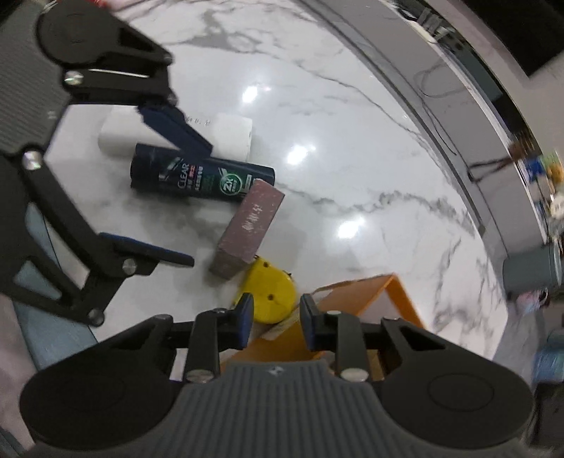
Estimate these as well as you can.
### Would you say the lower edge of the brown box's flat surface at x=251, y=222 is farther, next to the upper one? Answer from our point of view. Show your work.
Normal (right, down, forward): [0.35, -0.28, -0.90]
Result: no

